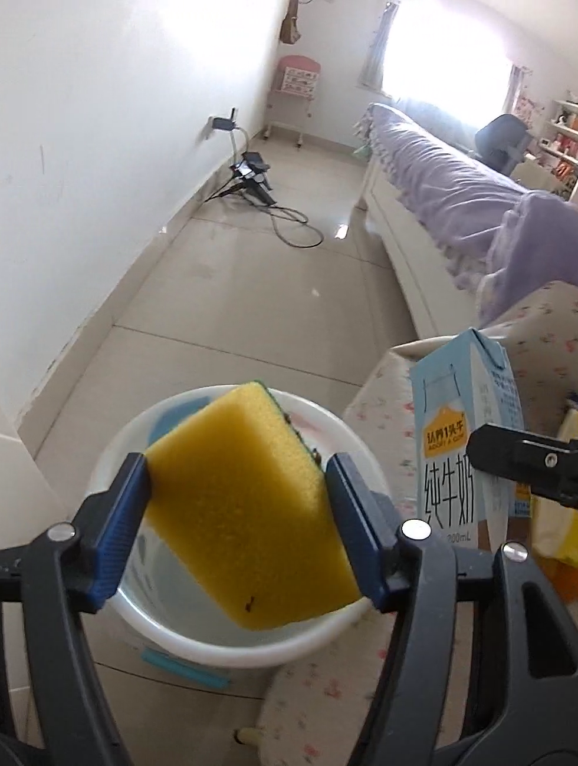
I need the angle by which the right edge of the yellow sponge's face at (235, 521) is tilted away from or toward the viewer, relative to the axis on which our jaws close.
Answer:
12° toward the viewer
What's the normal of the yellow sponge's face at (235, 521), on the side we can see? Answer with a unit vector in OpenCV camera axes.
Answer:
[-0.05, 0.02, -1.00]
